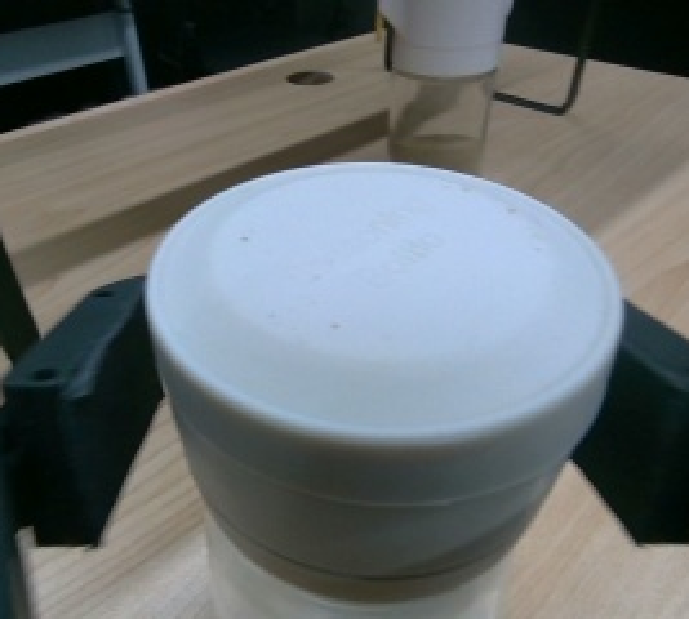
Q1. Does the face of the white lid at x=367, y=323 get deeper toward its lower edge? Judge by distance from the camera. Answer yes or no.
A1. no

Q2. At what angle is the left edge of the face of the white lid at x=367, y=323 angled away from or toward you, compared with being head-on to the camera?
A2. toward by 6 degrees

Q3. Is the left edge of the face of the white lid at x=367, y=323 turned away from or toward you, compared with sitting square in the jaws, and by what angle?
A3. away by 1 degree

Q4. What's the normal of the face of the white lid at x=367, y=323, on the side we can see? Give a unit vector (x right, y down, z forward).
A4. x=0.04, y=-0.72, z=-0.69

